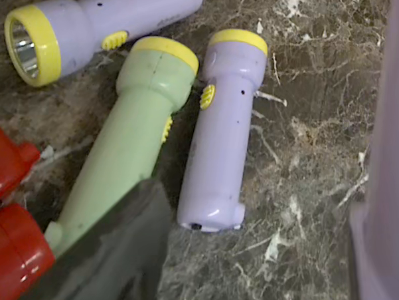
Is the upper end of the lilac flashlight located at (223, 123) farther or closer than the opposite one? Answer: farther
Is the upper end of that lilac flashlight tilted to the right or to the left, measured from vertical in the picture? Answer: to the right
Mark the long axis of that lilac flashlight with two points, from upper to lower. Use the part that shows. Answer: (239, 29) and (205, 232)
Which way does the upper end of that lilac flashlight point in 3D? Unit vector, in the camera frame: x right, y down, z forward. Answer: [0.14, -0.95, 0.26]
